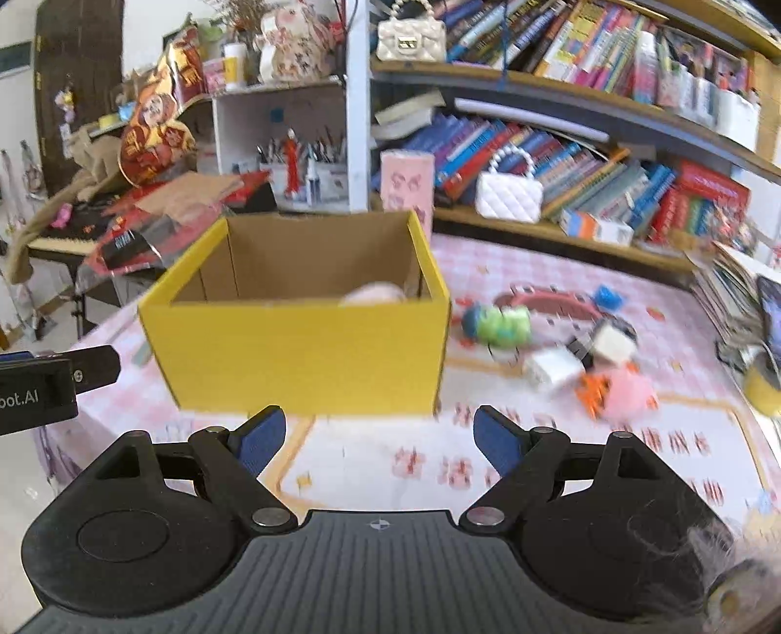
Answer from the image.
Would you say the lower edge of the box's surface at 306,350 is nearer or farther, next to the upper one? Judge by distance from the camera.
Farther.
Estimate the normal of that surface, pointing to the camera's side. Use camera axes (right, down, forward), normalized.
[0.06, 0.56, -0.83]
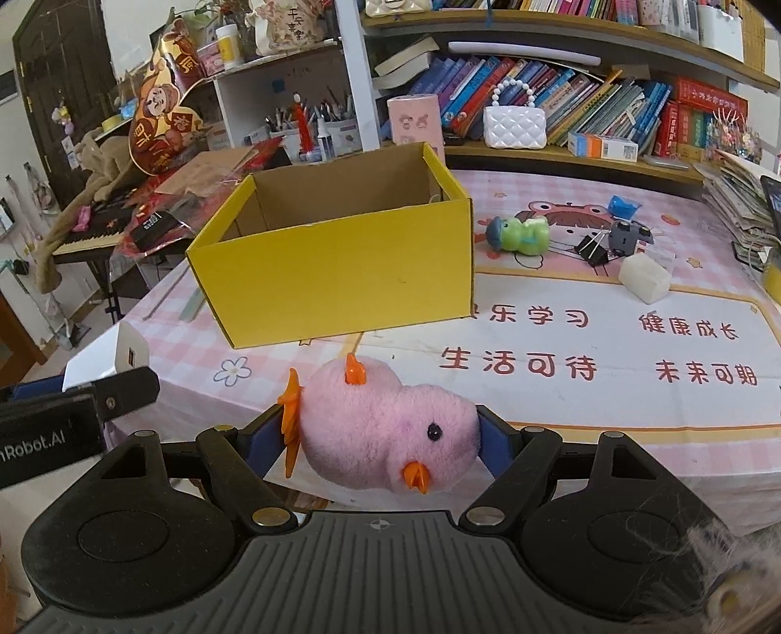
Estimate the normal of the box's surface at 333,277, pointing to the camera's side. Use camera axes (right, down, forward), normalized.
[0.07, 0.64, -0.76]
